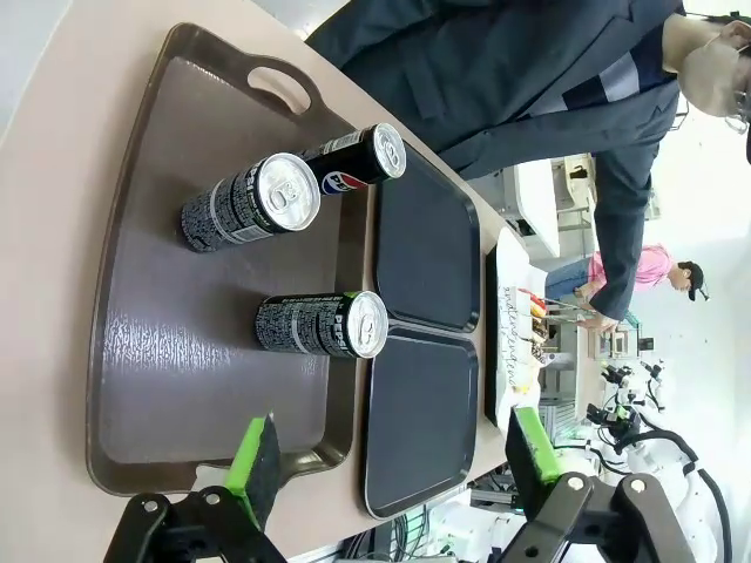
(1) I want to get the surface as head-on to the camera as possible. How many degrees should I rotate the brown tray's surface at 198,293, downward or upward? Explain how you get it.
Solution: Normal (right, down, forward): [0.80, -0.09, -0.59]
Result: Turn it 4 deg down.
